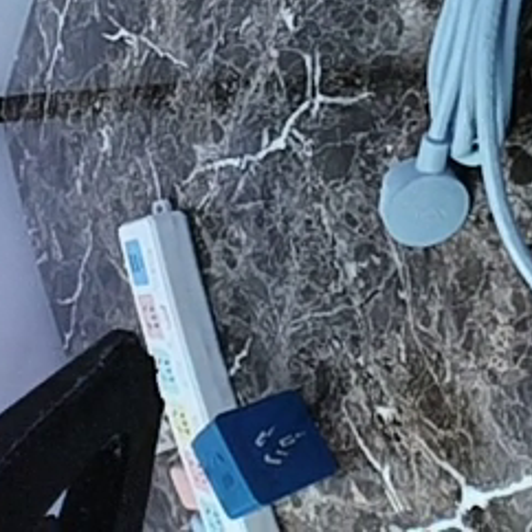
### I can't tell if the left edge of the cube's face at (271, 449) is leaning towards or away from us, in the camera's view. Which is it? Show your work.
Normal (right, down, forward): (0.33, -0.41, -0.85)
Result: Towards

